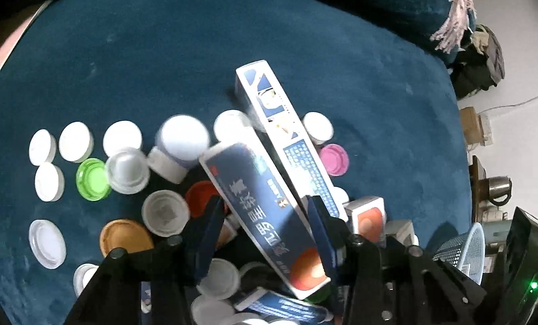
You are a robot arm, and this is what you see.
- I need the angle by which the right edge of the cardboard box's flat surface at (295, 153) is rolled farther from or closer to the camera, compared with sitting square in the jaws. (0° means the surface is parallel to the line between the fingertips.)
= 17 degrees farther from the camera
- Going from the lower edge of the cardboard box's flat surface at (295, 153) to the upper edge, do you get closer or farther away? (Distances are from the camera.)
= Farther away
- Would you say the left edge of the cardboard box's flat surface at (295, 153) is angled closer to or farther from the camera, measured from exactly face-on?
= Closer to the camera
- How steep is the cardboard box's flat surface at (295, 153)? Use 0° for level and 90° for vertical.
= 4 degrees
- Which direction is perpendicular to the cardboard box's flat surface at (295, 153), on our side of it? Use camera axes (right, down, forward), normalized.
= [0.31, -0.25, -0.92]
